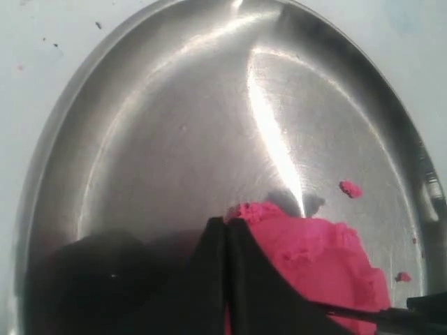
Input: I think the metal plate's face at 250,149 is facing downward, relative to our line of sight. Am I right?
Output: No.
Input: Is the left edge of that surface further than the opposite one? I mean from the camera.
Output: No.
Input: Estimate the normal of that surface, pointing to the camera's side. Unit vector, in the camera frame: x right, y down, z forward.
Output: [0.57, -0.21, -0.79]
